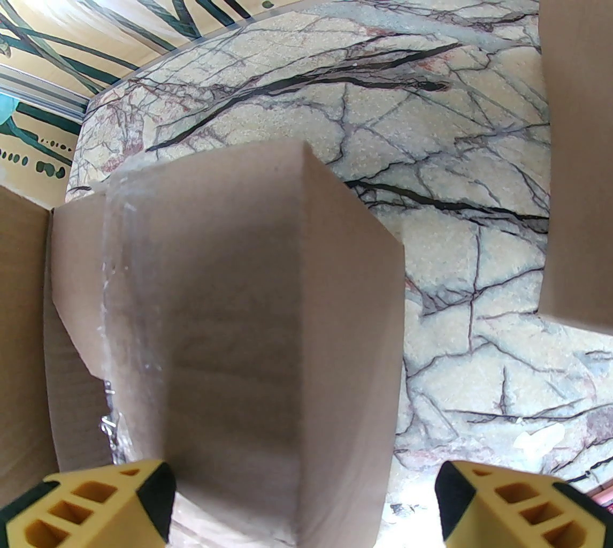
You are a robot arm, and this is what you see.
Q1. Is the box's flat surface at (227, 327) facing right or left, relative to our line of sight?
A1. left

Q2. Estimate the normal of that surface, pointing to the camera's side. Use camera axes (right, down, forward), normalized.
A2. [-0.37, 0.00, -0.93]

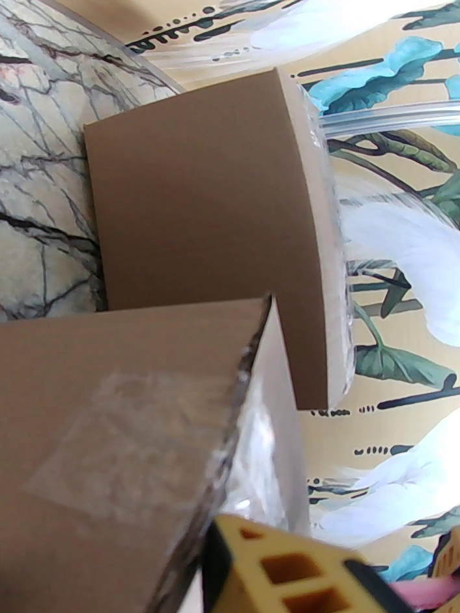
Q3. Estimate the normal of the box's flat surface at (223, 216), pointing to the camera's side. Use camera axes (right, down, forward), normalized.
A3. [-0.31, 0.09, -0.95]

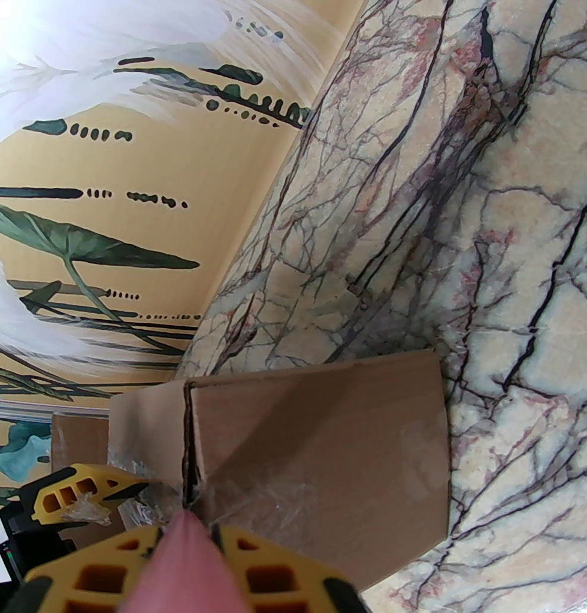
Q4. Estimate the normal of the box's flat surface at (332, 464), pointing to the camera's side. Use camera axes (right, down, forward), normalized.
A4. [0.56, -0.21, -0.80]

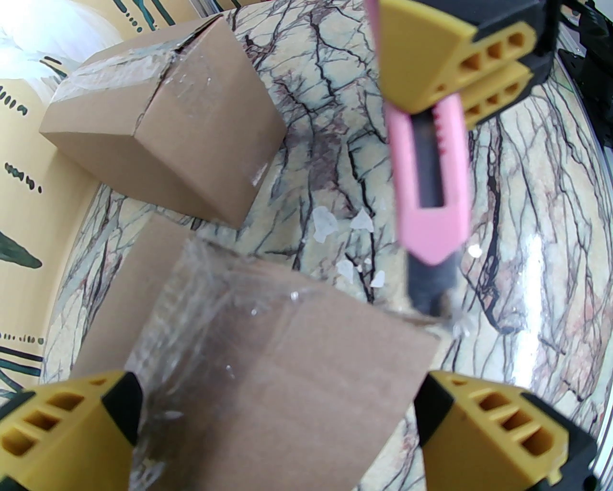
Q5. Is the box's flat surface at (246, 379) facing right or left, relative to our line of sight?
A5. left

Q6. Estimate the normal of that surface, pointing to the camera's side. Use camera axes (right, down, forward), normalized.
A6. [-0.24, -0.40, -0.88]

